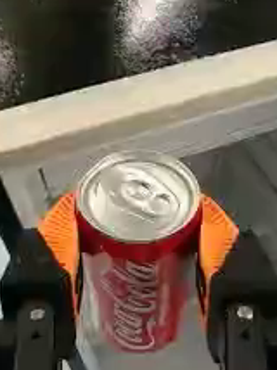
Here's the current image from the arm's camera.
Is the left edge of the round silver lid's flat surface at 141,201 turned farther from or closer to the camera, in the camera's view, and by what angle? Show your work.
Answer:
Normal (right, down, forward): (-0.03, -0.65, -0.76)
Result: 2° farther.
